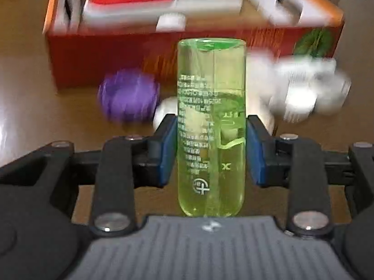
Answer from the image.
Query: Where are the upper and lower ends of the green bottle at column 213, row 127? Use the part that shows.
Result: column 216, row 38 and column 209, row 216
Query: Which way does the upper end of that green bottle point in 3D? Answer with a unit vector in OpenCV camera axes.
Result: [0.03, -0.98, -0.20]
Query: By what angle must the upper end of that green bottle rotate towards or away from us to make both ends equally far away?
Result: Turn it away from us by 10°
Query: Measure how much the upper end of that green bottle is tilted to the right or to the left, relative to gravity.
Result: To the left by 10°
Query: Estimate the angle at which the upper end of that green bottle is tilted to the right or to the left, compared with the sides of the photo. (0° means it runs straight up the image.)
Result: To the right by 2°
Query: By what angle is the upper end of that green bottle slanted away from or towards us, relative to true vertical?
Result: Away from us by 33°
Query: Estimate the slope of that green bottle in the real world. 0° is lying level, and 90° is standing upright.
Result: 56°
